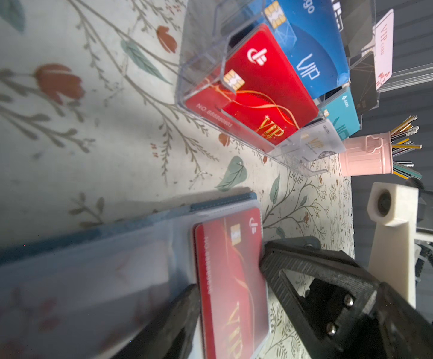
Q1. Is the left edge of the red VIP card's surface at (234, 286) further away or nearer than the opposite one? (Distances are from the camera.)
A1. nearer

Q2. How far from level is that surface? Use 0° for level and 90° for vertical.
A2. 2°

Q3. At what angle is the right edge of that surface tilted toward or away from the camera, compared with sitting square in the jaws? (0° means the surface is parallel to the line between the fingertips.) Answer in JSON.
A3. {"direction": "away", "degrees": 62}

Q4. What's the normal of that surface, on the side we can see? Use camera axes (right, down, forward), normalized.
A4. x=0.69, y=-0.09, z=-0.72

